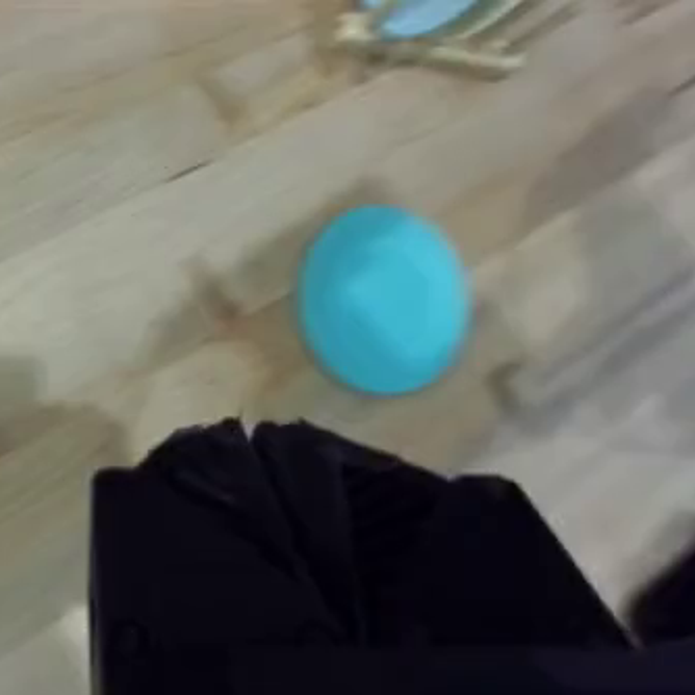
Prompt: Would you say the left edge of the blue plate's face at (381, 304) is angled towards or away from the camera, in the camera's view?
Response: towards

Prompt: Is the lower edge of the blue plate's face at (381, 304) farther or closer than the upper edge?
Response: closer

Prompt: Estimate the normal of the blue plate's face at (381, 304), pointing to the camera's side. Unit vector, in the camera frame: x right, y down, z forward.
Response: [0.55, -0.12, -0.83]

